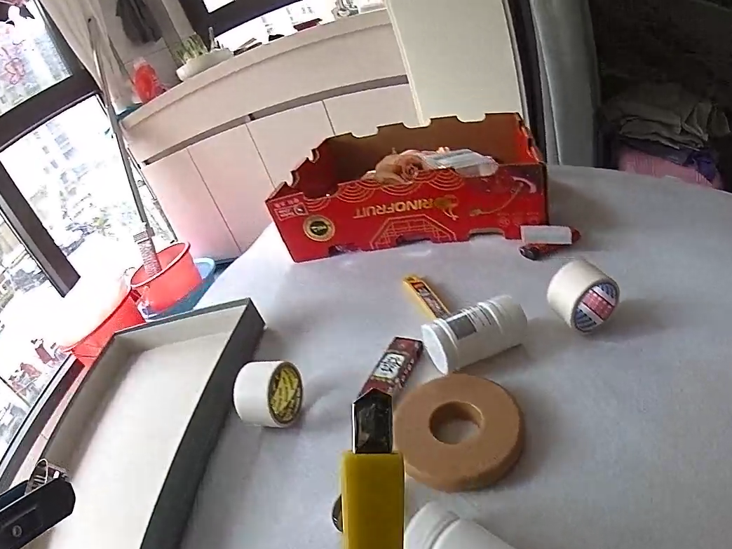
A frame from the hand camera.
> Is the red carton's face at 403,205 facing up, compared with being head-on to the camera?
no
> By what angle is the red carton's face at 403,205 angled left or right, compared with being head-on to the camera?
left by 7 degrees
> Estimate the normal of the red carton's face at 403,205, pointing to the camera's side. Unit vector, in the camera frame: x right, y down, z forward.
[-0.17, 0.58, -0.80]
